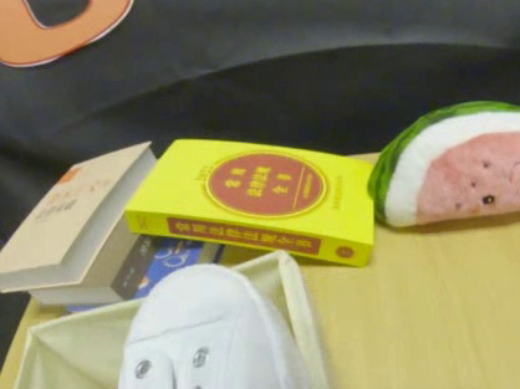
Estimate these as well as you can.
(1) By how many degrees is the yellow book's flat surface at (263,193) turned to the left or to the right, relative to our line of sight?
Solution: 1° right
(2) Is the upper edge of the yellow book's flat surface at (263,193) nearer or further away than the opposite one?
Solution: further away
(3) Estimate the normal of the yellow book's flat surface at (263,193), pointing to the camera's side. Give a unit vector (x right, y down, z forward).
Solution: x=0.00, y=-0.75, z=-0.66
